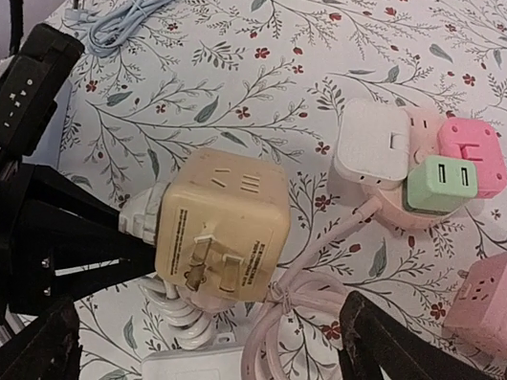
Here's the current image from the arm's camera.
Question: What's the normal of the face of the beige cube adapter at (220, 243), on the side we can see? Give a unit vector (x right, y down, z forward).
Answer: x=-0.03, y=0.38, z=-0.93

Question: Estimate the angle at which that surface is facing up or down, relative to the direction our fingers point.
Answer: Up by 10°.

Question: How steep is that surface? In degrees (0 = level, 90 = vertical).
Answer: 42°.

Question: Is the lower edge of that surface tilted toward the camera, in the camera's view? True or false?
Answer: False.

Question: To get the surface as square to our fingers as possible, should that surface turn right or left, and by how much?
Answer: Turn it right by 10°.

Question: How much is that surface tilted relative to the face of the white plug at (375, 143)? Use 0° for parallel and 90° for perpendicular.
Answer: 44°.

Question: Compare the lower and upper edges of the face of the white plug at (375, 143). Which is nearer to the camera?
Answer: The lower edge.

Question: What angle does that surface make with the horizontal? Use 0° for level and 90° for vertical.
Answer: 4°.

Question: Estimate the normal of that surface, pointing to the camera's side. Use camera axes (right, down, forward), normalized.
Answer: x=-0.04, y=-0.38, z=-0.93

